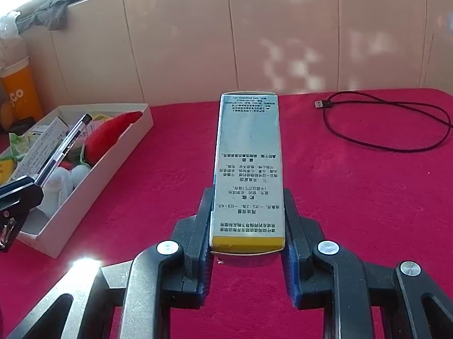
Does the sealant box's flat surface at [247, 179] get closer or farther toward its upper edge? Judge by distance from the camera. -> Farther
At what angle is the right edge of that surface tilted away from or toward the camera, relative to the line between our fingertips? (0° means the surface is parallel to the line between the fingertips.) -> Away by 1°
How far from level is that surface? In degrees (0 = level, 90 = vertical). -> 24°
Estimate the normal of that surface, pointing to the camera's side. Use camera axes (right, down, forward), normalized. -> x=-0.04, y=-0.46, z=-0.89
